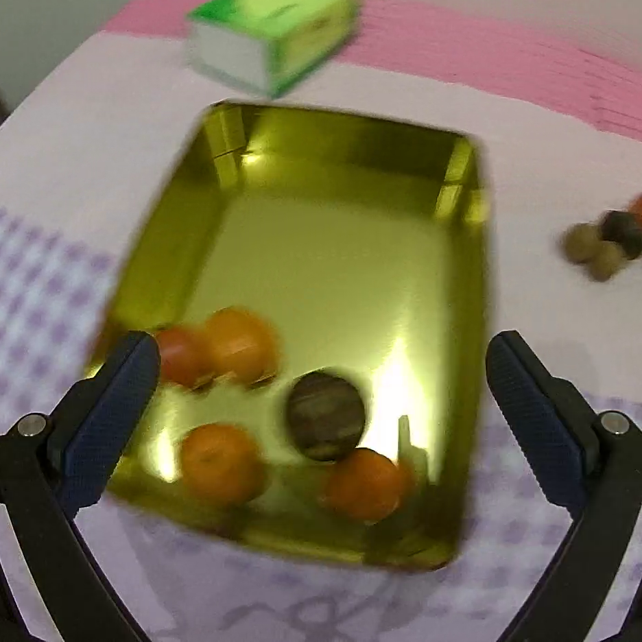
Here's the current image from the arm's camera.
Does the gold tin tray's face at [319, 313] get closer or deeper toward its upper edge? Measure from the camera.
deeper
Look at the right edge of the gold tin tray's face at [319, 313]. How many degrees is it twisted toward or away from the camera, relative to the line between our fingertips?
0 degrees
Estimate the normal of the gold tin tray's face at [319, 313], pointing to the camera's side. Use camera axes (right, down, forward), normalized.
[0.01, -0.35, -0.94]
